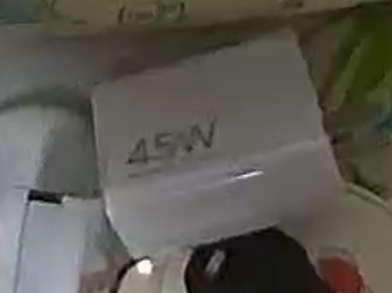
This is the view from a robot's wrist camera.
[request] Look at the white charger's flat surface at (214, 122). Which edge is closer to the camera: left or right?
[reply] right
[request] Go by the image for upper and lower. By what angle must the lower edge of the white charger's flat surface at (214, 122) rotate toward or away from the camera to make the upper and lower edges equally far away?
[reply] turn it 35° away from the camera
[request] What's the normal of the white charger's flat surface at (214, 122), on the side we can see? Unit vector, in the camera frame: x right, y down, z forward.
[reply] (-0.27, -0.54, -0.80)
